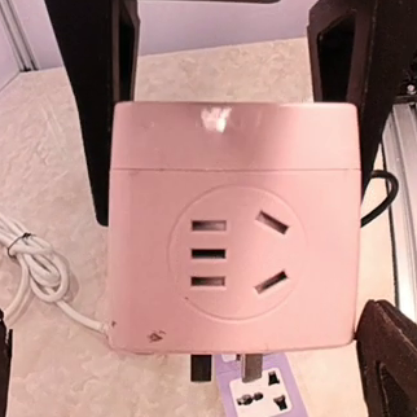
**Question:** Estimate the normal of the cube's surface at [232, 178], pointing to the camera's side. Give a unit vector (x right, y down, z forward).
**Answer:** [0.02, 0.03, -1.00]

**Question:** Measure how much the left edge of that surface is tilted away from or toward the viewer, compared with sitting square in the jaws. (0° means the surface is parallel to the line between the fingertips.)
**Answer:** Away by 3 degrees

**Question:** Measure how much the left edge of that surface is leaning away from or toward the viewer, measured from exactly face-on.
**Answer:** Toward by 4 degrees

